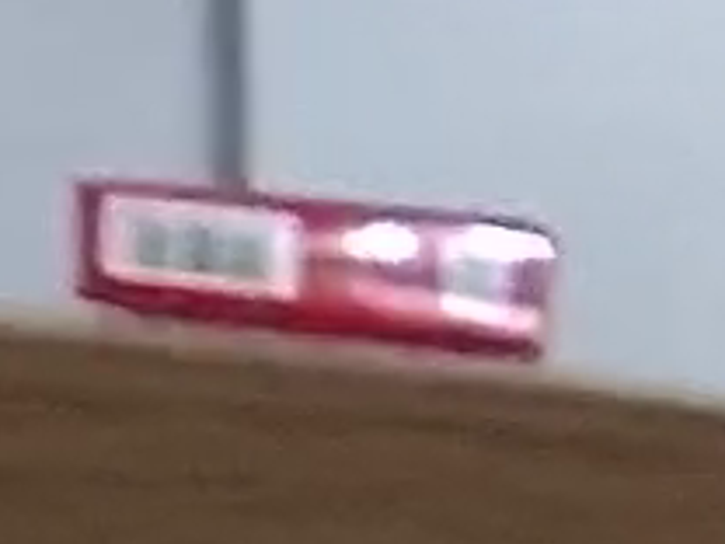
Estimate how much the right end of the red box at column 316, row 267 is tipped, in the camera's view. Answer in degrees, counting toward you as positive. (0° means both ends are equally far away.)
10
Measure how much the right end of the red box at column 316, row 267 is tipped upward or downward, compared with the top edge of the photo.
downward by 6°
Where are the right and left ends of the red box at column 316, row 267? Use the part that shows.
column 554, row 296 and column 75, row 243
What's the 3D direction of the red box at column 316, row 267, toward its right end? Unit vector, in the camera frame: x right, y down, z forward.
[0.99, 0.07, -0.15]
